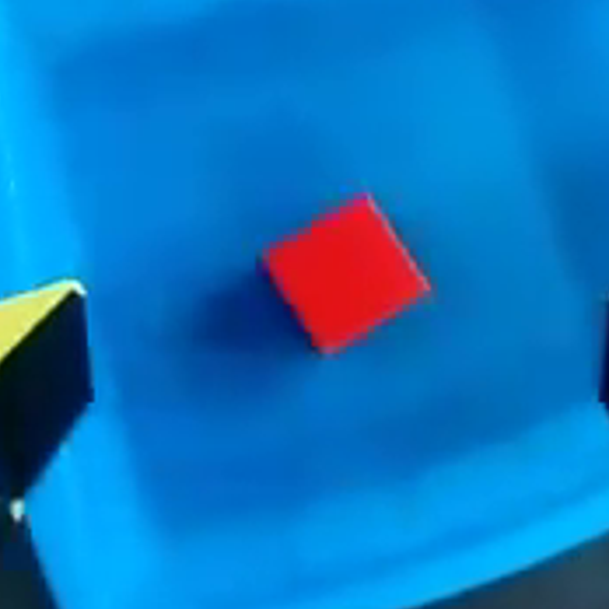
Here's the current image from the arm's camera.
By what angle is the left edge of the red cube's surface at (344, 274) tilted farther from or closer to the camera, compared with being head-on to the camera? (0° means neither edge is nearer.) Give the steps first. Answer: Normal (right, down, forward): [0.10, -0.01, -1.00]
Result: Closer by 9°
